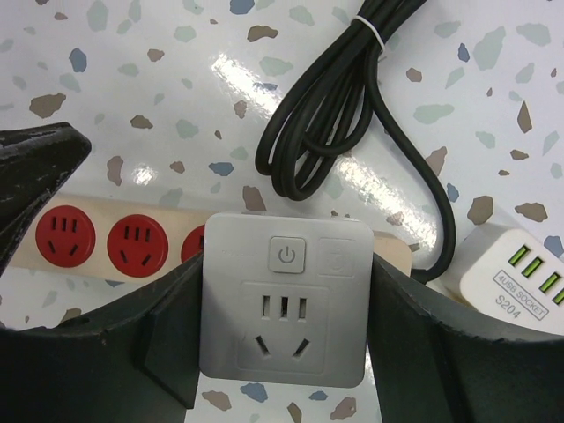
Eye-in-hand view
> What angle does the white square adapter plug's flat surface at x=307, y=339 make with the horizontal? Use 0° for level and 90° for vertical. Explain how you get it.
Normal (right, down, forward): (-0.05, -0.06, -1.00)
Up: (-0.10, 0.04, -0.99)
Result: 6°
